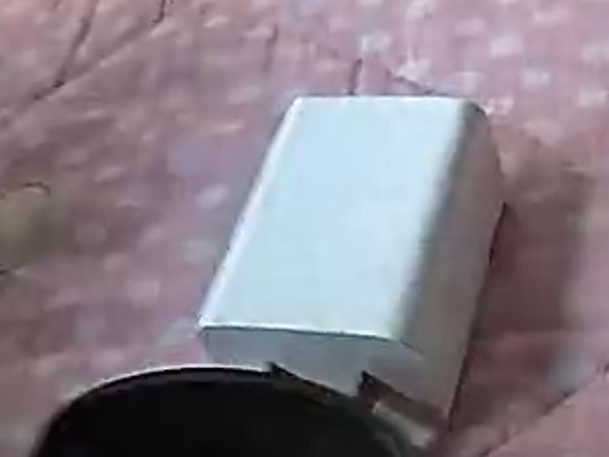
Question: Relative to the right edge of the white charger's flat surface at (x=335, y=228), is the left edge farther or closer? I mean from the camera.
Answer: Farther

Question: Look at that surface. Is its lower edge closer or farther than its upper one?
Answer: Closer

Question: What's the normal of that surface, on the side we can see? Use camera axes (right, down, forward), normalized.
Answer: x=-0.32, y=-0.66, z=-0.68

